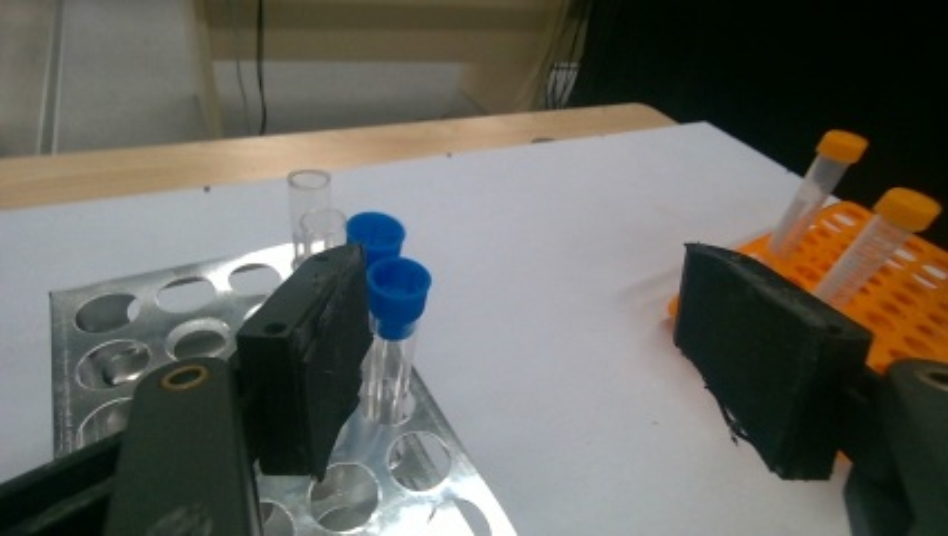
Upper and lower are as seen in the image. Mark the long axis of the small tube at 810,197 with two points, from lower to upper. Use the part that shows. 774,256 and 850,133
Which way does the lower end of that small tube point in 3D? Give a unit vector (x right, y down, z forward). (-0.13, 0.79, 0.60)
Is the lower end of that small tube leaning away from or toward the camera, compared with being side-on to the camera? away from the camera
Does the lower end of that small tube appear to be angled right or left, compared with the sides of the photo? left
